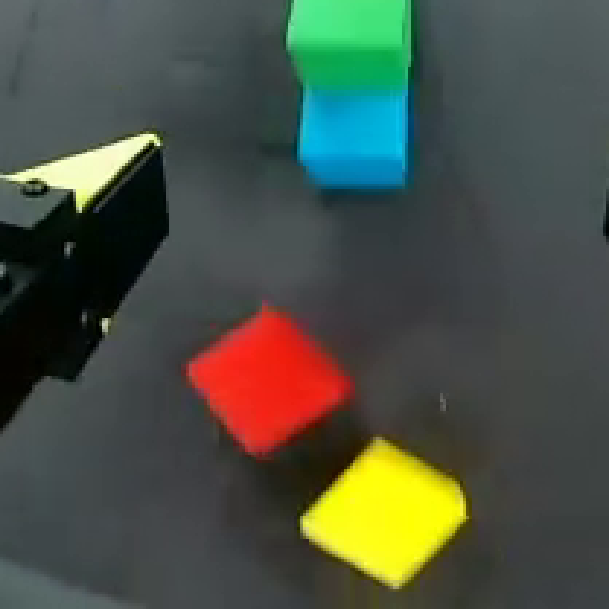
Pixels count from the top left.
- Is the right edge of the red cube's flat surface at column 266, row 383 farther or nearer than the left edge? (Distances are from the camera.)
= nearer
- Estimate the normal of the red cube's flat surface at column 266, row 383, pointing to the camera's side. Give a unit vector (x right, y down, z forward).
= x=-0.23, y=-0.07, z=-0.97
